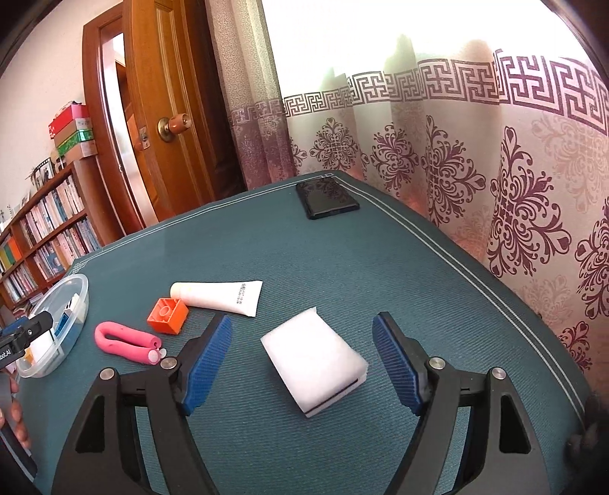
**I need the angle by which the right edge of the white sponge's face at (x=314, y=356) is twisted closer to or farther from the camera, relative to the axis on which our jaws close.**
Closer by 13 degrees.

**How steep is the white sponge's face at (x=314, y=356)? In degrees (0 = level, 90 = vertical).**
5 degrees.

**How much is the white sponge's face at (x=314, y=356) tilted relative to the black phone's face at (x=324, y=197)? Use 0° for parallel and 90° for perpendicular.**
5 degrees.

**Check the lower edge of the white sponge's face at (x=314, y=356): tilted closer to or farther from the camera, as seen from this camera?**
Closer.

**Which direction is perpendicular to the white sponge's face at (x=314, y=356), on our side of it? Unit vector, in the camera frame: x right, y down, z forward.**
x=-0.21, y=-0.77, z=-0.61

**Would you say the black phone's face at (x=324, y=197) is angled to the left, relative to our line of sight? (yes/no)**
Yes.

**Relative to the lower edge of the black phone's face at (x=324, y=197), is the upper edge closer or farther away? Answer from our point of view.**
Farther away.

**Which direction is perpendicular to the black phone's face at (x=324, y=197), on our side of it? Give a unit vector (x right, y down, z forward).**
x=-0.19, y=-0.81, z=-0.55

